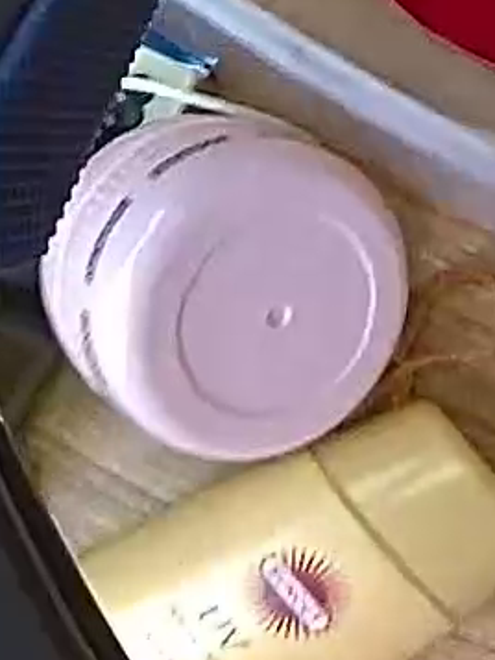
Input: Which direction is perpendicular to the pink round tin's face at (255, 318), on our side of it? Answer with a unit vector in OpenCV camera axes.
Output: [0.52, 0.39, -0.76]
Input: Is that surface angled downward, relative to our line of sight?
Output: Yes
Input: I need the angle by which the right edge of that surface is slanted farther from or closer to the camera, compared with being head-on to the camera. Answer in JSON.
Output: {"direction": "farther", "degrees": 35}
